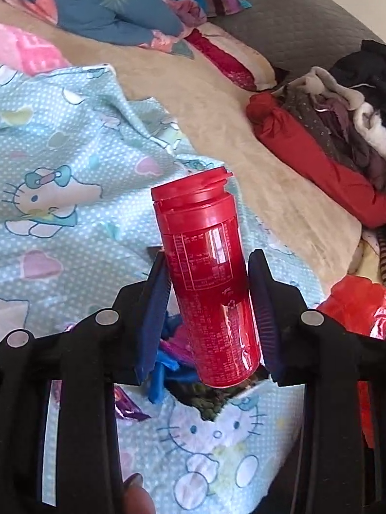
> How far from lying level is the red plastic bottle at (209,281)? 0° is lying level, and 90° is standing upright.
37°.
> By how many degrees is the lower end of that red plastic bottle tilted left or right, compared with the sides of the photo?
Right by 13°.
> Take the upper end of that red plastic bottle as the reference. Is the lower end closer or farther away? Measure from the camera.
Farther away.
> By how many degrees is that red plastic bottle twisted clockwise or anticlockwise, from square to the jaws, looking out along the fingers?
Anticlockwise by 12°.
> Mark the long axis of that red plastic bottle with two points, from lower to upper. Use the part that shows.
(234,385) and (184,174)
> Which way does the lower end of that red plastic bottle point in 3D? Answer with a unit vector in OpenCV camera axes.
(0.22, 0.92, 0.34)
